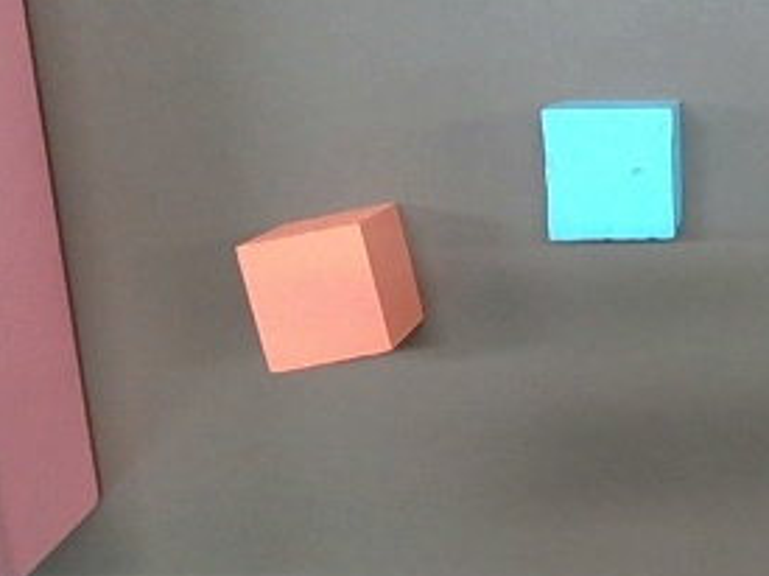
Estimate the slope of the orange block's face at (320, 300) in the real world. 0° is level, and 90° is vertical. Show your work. Normal (right, down, forward): (-0.24, 0.21, -0.95)
Up: (-0.29, 0.22, -0.93)
Result: 3 deg.
